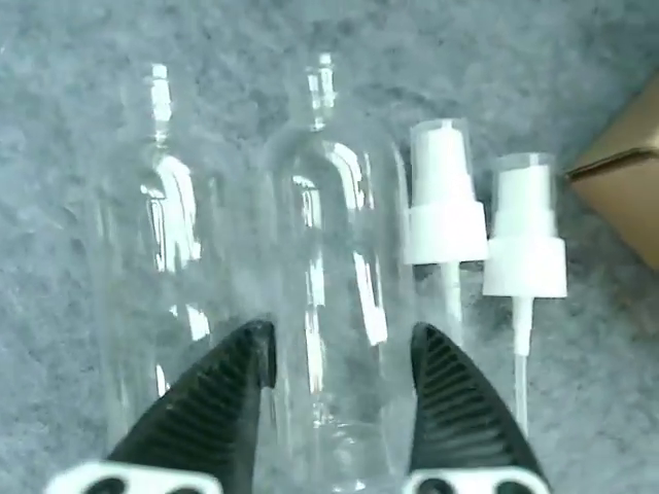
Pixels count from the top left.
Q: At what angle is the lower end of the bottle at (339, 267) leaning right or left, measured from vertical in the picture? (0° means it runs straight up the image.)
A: Right by 2 degrees.
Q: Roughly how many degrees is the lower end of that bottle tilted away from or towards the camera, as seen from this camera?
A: Towards by 4 degrees.
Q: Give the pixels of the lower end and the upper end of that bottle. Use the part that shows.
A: (348, 491) and (330, 52)
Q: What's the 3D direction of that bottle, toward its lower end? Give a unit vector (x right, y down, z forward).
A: (0.04, 0.99, -0.10)
